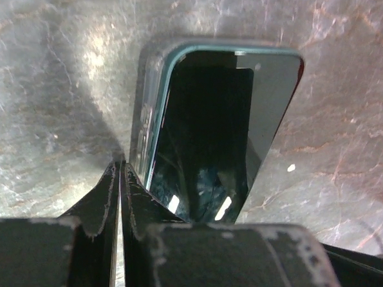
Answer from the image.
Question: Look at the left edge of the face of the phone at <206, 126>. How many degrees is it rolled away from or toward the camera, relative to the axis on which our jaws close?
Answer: Toward by 18 degrees.

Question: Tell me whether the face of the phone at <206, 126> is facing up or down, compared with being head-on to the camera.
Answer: Down.

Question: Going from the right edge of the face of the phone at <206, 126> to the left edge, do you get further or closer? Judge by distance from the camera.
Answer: Closer.

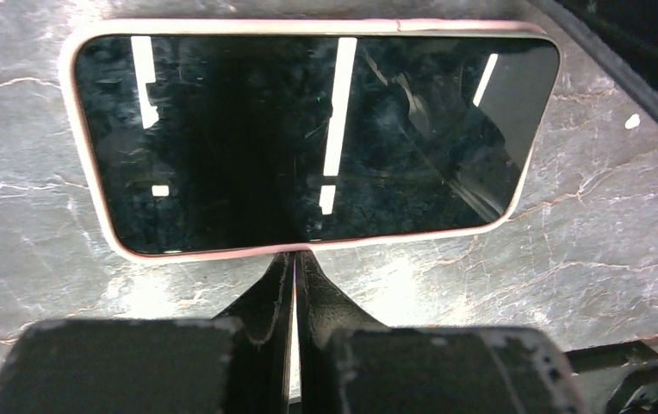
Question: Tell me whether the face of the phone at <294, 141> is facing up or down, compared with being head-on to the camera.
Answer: Down.

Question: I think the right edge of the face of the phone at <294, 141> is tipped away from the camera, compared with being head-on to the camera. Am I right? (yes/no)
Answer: Yes.

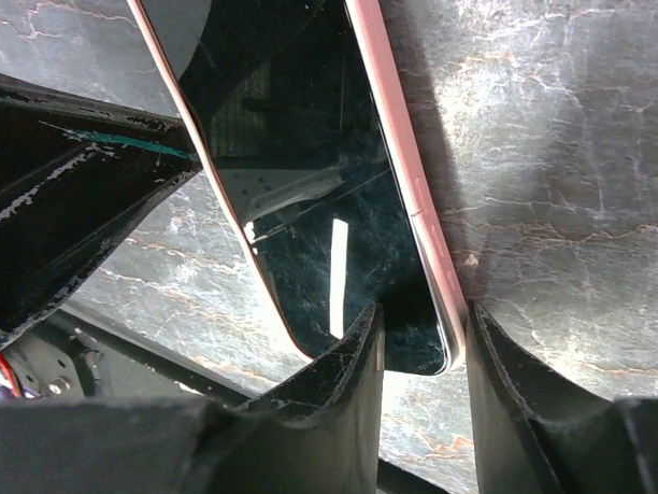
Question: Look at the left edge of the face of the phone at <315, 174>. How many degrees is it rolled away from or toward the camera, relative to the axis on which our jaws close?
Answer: Away by 22 degrees.

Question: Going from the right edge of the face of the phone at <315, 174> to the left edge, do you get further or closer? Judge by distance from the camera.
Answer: Further.

